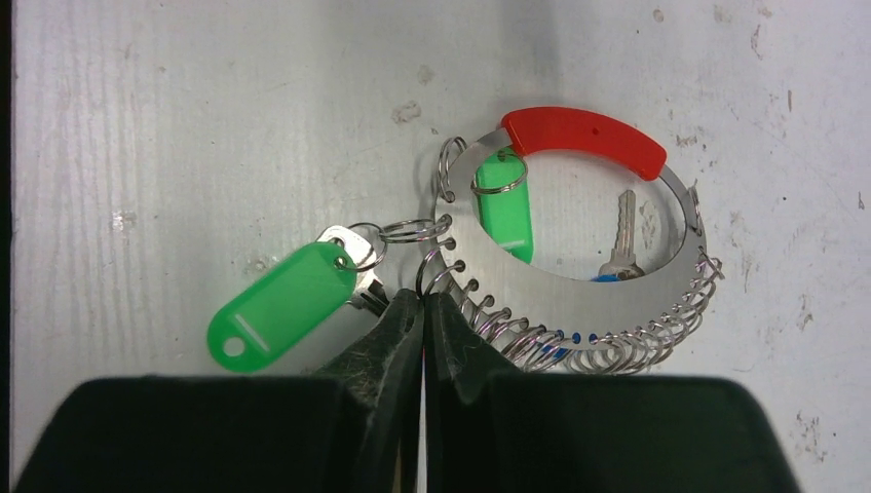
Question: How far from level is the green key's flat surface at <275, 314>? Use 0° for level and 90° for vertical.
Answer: 3 deg.

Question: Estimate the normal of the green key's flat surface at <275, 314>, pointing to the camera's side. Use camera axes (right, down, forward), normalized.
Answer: x=0.35, y=-0.05, z=-0.93

